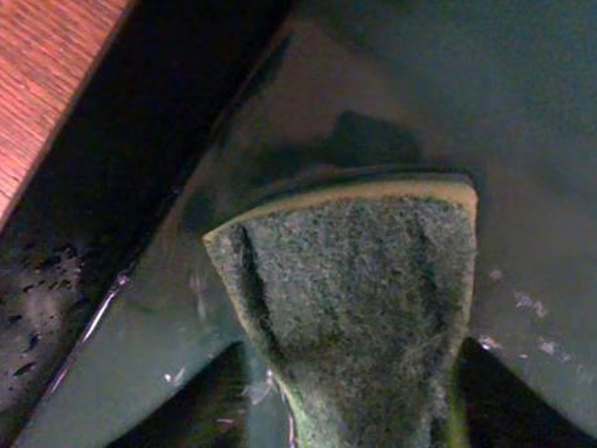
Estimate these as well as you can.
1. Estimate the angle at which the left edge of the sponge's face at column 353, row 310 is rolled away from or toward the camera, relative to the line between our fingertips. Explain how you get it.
Normal (right, down, forward): x=-0.17, y=0.21, z=-0.96
Line between the fingertips: x=0.99, y=0.01, z=-0.13
Result: 2 degrees away
